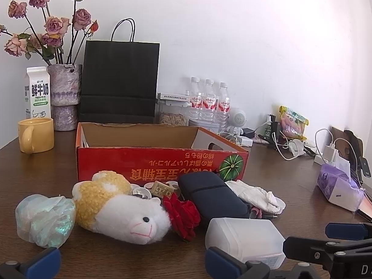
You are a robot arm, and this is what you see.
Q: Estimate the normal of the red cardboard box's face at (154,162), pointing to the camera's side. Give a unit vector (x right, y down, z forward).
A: x=0.40, y=0.29, z=-0.87
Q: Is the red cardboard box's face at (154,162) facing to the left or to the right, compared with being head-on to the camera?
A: right
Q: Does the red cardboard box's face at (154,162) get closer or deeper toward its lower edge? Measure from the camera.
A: deeper
